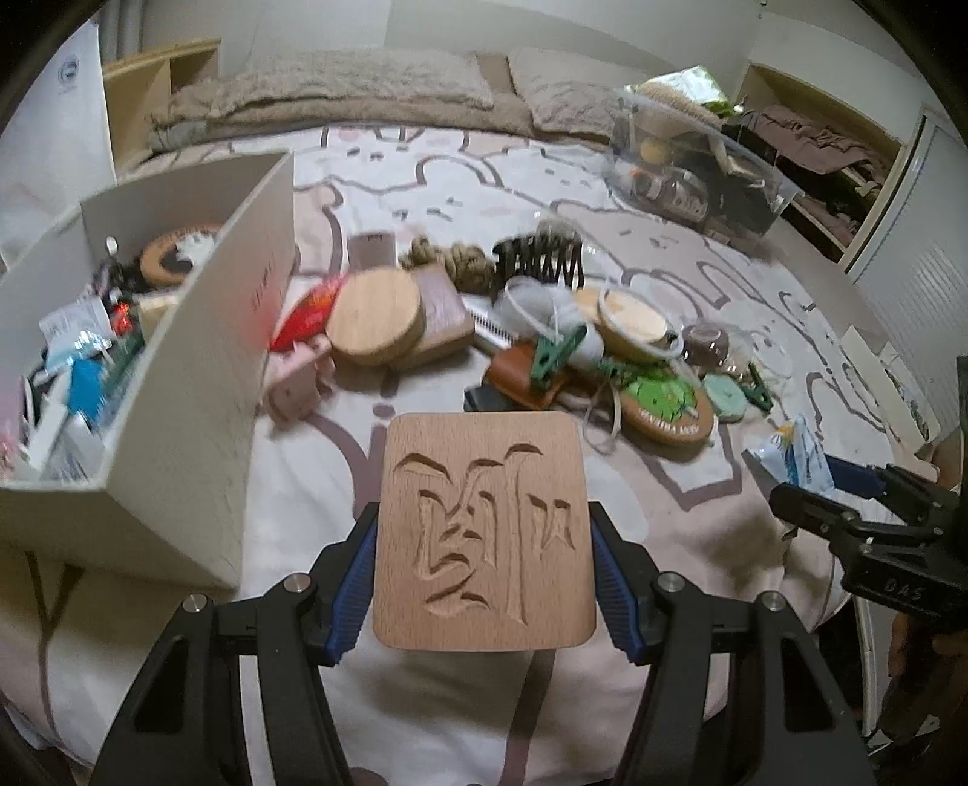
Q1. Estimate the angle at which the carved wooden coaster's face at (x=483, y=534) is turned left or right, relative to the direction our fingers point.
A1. 1° left

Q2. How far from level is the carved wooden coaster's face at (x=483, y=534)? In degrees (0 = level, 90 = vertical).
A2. 12°

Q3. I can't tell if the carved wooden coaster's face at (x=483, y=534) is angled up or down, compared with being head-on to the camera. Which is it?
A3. Up

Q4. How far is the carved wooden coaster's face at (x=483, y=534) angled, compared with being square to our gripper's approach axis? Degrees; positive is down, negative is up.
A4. -44

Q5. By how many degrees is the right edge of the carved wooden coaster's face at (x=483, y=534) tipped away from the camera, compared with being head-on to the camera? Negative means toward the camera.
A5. 0

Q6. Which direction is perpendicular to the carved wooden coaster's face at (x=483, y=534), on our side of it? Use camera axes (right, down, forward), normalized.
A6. (0.00, -0.52, -0.85)

